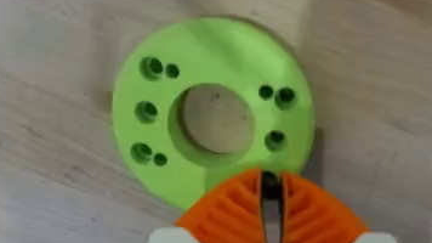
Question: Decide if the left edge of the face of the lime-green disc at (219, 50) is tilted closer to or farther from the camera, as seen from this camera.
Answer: Farther from the camera

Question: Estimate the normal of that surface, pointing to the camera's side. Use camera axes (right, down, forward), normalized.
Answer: x=-0.15, y=0.23, z=-0.96

